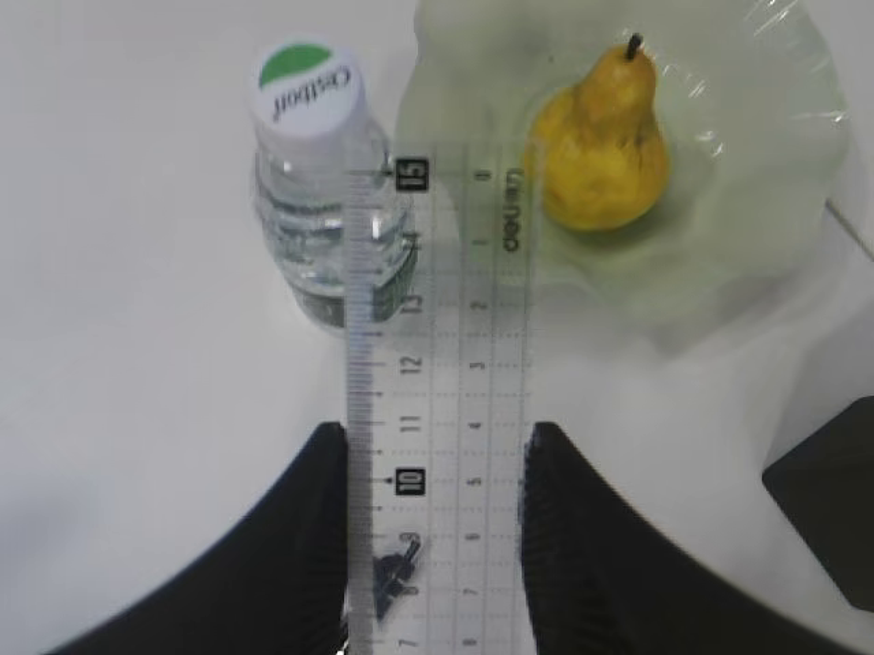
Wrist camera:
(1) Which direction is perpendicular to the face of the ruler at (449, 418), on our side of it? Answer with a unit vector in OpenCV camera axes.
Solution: [0.04, 0.24, -0.97]
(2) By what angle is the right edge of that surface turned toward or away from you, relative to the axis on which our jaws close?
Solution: away by 1°
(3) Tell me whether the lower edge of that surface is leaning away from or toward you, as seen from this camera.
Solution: away
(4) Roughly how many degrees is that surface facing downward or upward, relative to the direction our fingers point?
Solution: up by 13°
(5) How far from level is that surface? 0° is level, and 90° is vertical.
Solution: 27°
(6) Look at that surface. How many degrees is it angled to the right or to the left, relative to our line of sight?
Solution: right by 4°
